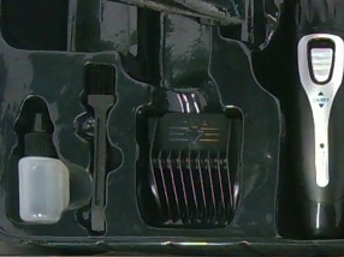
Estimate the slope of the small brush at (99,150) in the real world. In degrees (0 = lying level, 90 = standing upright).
0°.

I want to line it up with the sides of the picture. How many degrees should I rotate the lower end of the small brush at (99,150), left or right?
Turn it right by 1°.

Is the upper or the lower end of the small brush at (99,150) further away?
Upper.

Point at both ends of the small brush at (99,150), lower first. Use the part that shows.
(98,233) and (101,63)

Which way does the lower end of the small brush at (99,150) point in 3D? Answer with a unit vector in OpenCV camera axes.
[-0.07, 0.96, -0.27]

